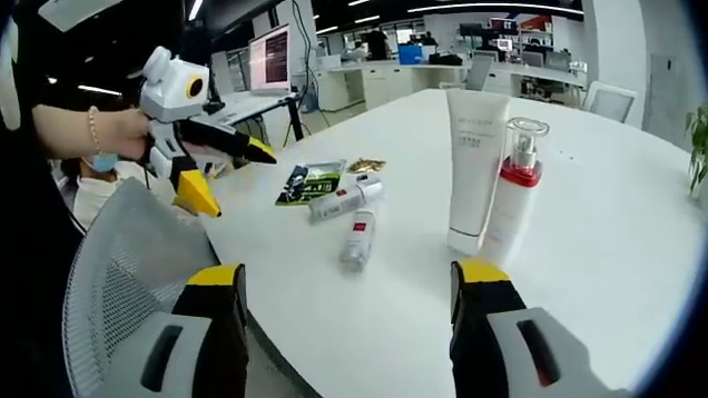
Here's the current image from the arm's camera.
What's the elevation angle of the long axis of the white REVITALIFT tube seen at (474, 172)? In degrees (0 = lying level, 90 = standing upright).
86 degrees
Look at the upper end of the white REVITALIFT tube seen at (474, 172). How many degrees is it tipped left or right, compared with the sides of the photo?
right by 5 degrees
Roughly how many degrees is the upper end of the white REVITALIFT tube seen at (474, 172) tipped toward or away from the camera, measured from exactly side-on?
toward by 29 degrees
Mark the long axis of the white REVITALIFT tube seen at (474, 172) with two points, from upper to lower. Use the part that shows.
(476, 90) and (462, 253)
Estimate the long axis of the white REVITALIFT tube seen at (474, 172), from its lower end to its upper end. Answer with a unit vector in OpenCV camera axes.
[-0.13, -0.85, -0.52]
